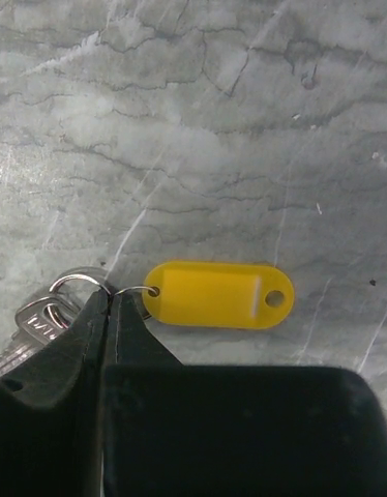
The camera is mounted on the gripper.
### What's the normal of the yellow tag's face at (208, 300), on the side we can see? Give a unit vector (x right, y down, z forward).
(0.07, 0.37, -0.93)

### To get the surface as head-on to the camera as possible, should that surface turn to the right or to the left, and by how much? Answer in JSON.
{"turn": "left", "degrees": 6}

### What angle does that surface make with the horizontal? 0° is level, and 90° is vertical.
6°

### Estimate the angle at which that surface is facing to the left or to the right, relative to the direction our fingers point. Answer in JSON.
{"direction": "left", "degrees": 4}

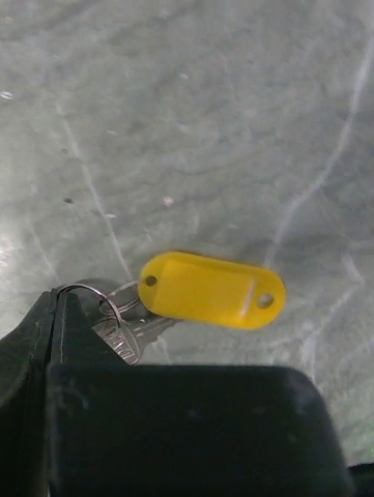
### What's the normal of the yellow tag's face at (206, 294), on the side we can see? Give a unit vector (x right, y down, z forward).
(0.09, 0.26, -0.96)

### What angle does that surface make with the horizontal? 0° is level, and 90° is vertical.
10°

